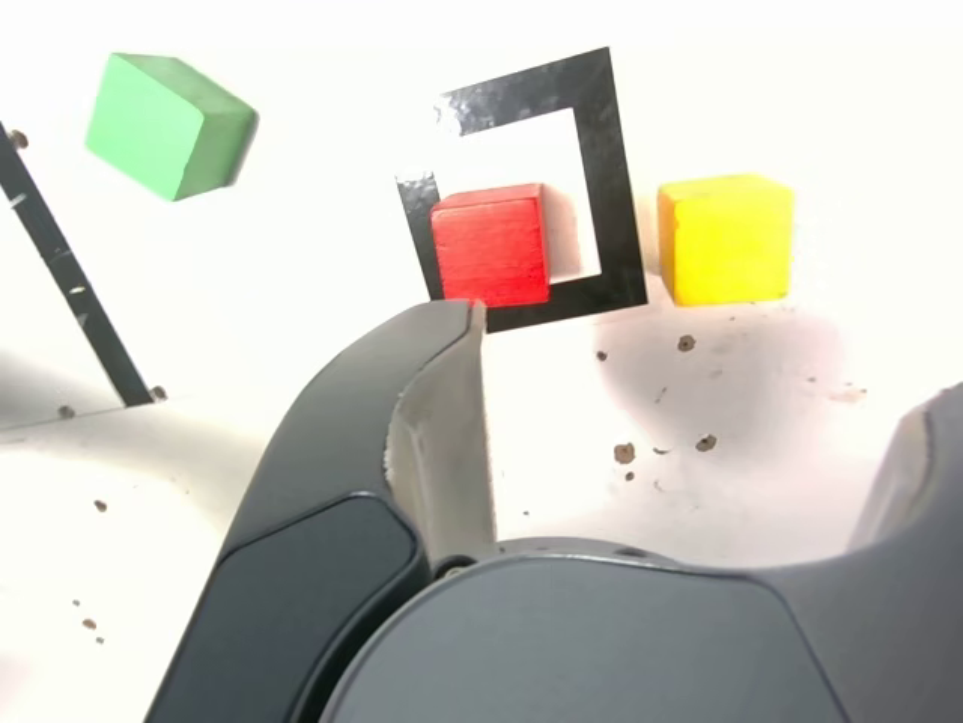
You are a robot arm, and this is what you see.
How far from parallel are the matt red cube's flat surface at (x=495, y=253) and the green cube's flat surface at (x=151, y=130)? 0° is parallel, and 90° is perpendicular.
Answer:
2 degrees.
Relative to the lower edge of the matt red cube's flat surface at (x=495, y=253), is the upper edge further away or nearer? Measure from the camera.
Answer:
Nearer.
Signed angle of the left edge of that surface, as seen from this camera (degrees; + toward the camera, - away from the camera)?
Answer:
-6
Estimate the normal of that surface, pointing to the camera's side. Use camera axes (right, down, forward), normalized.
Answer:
(-0.13, 0.44, -0.89)
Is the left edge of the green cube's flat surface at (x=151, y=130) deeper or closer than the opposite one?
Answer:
Deeper.
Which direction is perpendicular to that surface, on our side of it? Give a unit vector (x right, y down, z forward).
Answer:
(-0.12, 0.41, -0.90)
